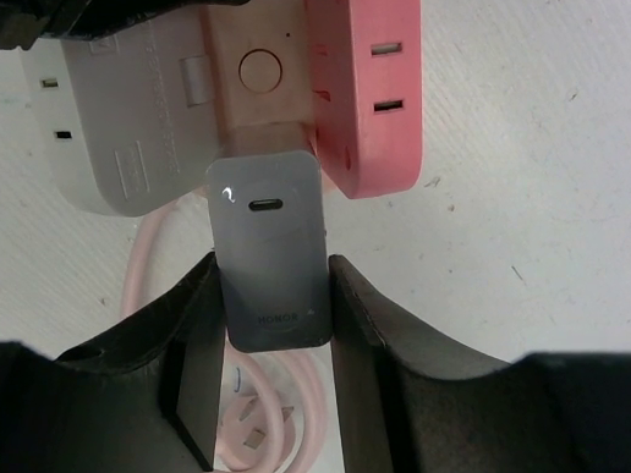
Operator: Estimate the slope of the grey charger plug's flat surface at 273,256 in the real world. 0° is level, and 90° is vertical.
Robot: 4°
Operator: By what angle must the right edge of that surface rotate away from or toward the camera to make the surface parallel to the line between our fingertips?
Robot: turn it toward the camera by 2°
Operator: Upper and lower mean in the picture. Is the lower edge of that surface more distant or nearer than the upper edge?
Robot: more distant
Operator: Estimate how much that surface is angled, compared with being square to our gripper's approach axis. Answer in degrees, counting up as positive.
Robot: 33
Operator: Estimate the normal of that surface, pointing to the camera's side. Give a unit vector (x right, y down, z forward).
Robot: x=0.10, y=0.35, z=-0.93
